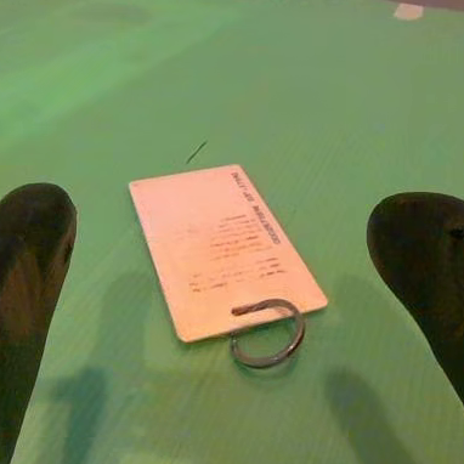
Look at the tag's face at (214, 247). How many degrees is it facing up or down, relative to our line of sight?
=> 41 degrees up
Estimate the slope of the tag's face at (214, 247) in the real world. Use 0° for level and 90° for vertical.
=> 2 degrees
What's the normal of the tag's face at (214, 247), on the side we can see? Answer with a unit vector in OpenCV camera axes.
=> (0.05, -0.68, -0.73)
